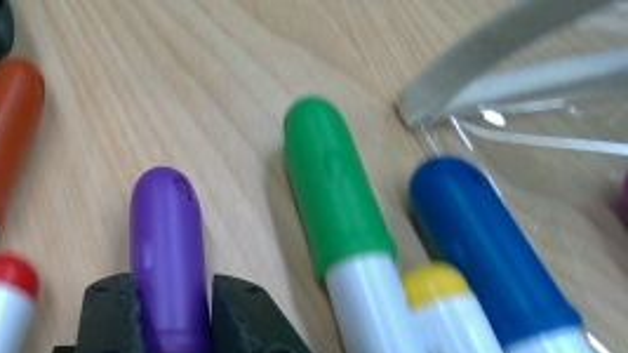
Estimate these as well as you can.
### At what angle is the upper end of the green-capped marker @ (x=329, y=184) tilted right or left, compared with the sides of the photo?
17° left

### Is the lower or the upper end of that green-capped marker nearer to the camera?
Lower

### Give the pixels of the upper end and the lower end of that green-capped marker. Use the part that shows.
(x=303, y=99) and (x=355, y=268)

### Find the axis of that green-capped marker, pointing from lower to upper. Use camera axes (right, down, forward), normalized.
[-0.26, -0.82, 0.52]

